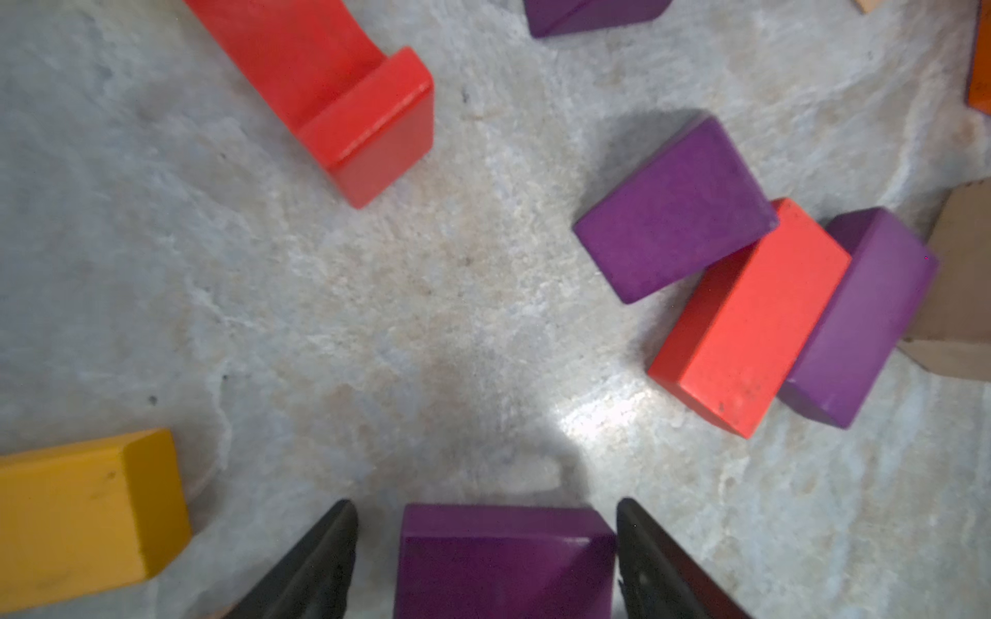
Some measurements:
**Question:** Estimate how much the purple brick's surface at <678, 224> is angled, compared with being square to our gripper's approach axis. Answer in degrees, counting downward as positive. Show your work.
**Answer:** Normal (right, down, forward): x=-0.42, y=0.46, z=-0.78
Fingers: x=-0.02, y=-0.44, z=0.90
Result: 5

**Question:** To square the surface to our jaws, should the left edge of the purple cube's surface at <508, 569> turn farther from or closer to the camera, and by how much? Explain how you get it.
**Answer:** Normal (right, down, forward): x=0.18, y=0.04, z=-0.98
Line between the fingertips: x=1.00, y=0.00, z=0.02
Result: Turn it farther from the camera by 9°

